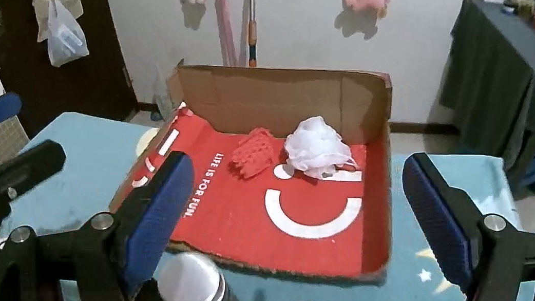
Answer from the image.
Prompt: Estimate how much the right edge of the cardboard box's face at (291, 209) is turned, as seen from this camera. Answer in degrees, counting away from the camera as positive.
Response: -5

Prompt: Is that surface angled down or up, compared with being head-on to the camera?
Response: up

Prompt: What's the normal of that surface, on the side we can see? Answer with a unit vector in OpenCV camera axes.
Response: [-0.11, -0.73, -0.67]

